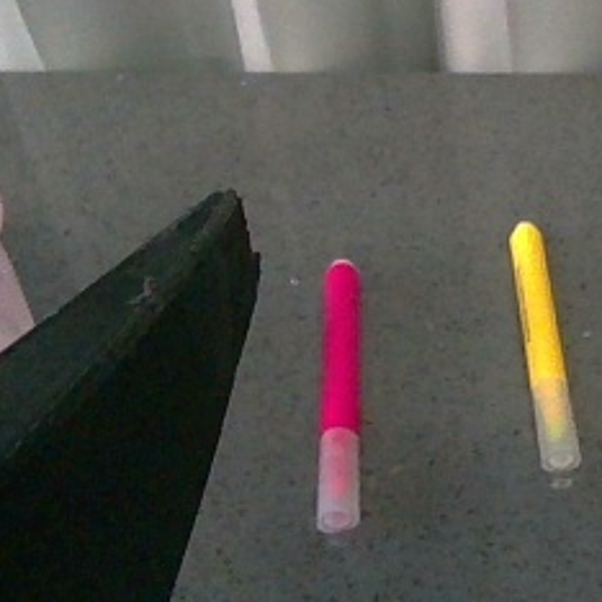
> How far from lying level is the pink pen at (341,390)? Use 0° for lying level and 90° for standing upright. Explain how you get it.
Ends: upper (343,260); lower (338,531)
Axis, lower to upper (right, down, forward): (0.03, -0.72, 0.69)
Up: (-0.16, -0.71, -0.68)
Result: 2°
